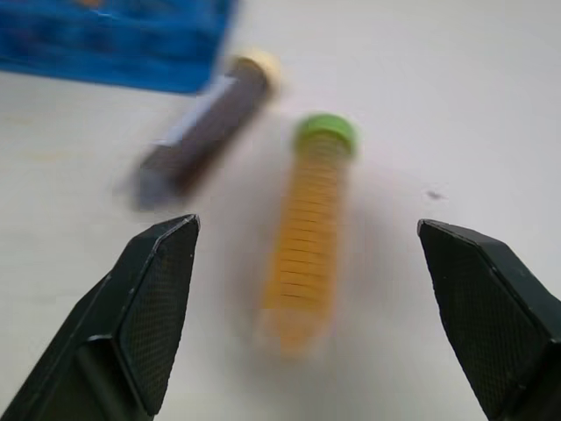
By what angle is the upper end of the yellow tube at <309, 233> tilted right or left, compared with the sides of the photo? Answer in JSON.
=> {"direction": "right", "degrees": 7}
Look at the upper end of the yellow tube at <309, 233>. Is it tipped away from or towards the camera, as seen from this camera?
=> away
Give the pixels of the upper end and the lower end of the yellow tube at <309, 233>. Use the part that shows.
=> <324, 114> and <294, 357>
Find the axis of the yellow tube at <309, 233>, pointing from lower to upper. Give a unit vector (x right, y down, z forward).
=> (0.15, -0.81, 0.56)
